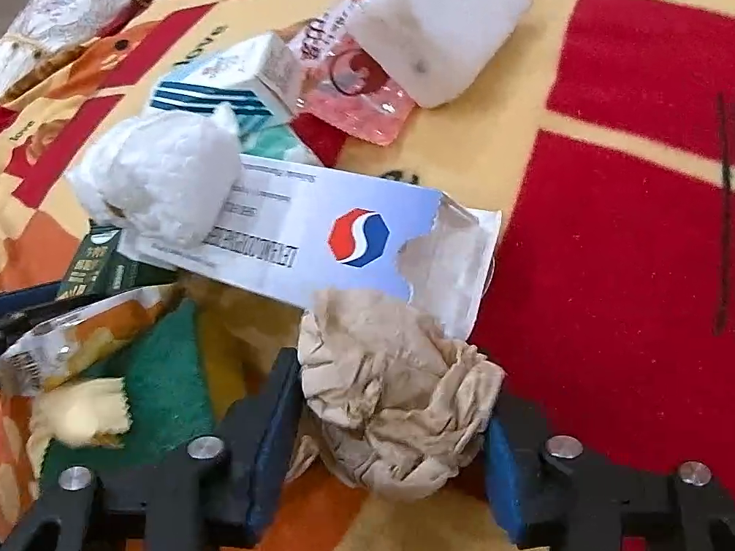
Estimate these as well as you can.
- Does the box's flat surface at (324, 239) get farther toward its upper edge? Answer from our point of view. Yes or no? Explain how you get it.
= Normal (right, down, forward): x=-0.26, y=-0.27, z=-0.93
Result: yes
